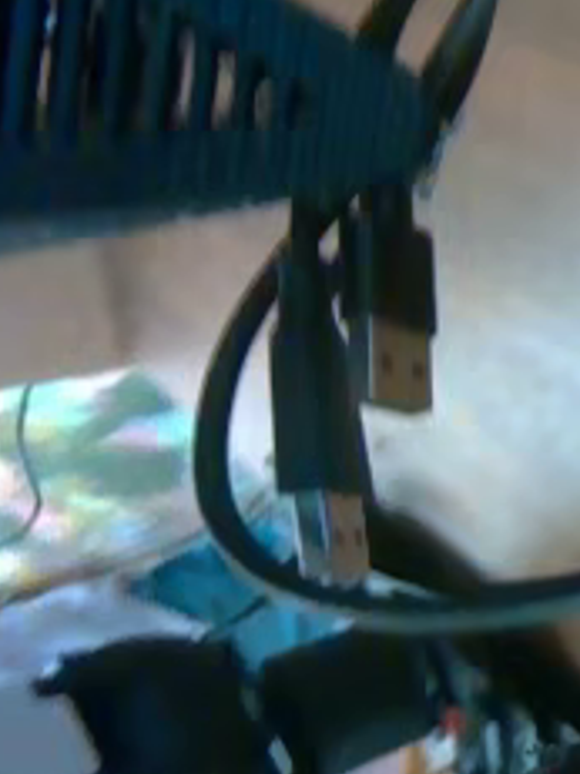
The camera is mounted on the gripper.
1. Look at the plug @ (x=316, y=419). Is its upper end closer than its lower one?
No.
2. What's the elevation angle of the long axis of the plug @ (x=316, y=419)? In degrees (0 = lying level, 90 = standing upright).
11°.
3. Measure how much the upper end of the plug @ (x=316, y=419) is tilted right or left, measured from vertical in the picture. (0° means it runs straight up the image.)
7° left.
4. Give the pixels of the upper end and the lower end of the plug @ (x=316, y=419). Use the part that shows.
(x=297, y=249) and (x=336, y=587)
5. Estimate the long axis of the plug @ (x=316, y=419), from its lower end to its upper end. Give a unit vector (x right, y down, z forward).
x=-0.09, y=-0.98, z=0.20
